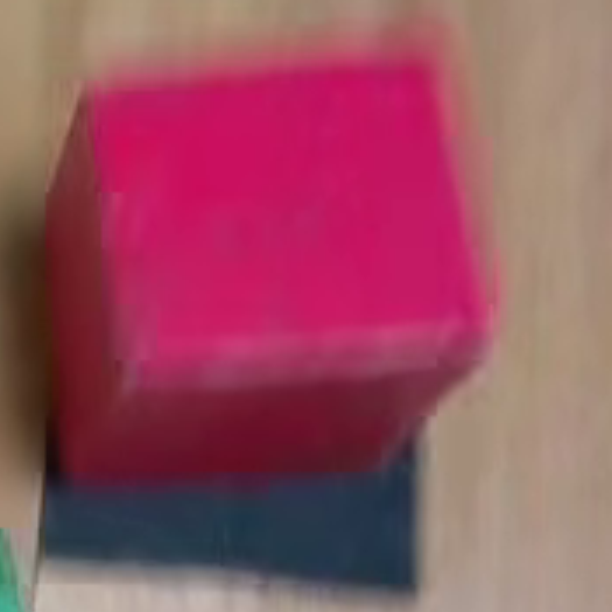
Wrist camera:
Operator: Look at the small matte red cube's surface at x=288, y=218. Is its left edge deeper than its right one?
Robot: no
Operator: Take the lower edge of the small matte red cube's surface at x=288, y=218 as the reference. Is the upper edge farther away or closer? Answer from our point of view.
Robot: farther away
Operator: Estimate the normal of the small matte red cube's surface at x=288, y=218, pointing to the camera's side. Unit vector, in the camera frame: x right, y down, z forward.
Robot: x=0.26, y=-0.43, z=-0.86
